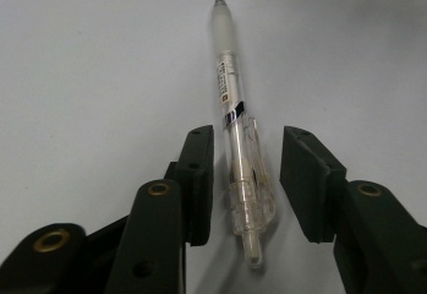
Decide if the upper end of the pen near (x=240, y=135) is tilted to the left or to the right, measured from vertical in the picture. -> To the left.
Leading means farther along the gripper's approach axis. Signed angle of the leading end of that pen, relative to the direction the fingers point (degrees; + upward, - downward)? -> 47
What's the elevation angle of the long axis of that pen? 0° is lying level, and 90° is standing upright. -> 4°.
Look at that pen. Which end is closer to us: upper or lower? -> The lower end.
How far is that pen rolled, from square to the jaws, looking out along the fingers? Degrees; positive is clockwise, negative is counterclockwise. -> -10
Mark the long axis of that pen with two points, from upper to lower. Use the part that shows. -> (x=216, y=0) and (x=262, y=266)
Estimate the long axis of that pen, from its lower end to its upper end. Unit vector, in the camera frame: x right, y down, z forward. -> [-0.11, -0.90, 0.43]
